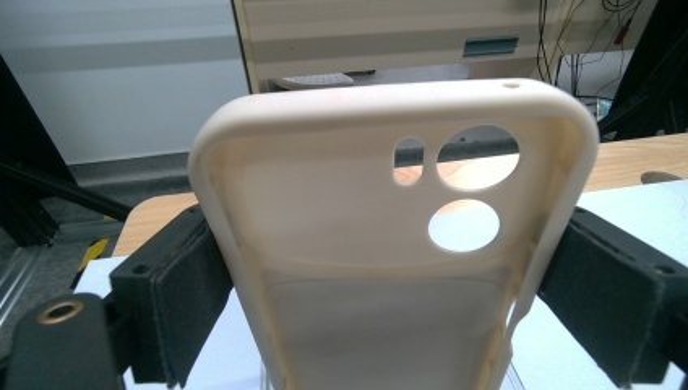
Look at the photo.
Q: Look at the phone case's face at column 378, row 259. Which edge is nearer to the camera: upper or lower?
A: upper
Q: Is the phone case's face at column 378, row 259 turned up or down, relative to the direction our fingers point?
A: down
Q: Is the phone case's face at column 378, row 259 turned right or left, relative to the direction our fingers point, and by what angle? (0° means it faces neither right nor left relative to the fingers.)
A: 1° right
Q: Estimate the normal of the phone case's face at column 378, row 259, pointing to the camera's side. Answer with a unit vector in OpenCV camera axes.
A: x=0.01, y=0.52, z=-0.86
